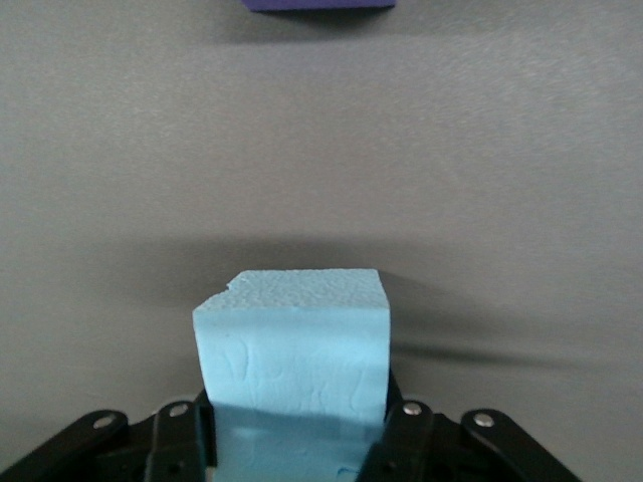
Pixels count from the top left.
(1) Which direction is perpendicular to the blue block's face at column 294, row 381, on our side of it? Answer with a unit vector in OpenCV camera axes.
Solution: x=-0.04, y=0.24, z=-0.97
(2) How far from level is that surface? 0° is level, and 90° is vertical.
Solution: 10 degrees
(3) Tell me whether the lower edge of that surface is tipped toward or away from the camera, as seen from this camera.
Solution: away
